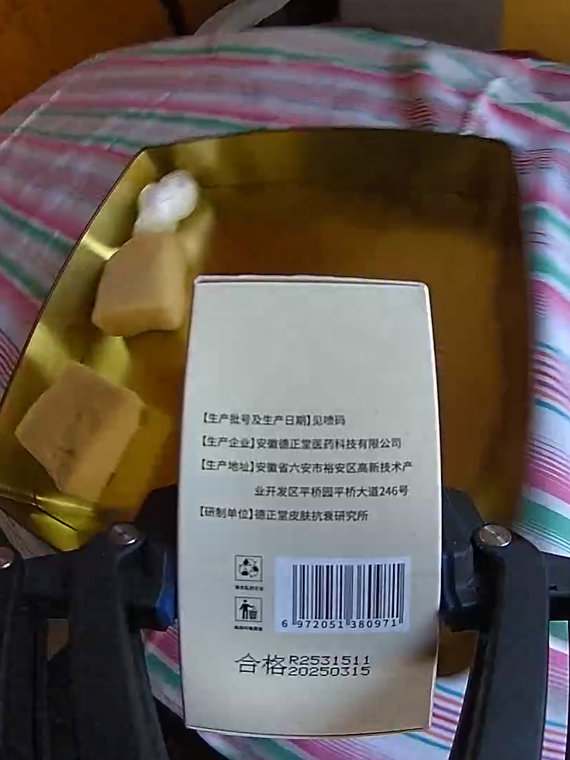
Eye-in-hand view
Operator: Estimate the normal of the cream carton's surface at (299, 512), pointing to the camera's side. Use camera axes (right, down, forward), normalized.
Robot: [-0.05, -0.27, -0.96]
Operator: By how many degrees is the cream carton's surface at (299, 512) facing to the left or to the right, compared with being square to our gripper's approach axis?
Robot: 0°.
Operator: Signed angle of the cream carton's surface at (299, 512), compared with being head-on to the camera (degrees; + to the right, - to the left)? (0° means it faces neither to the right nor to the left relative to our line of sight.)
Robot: -1
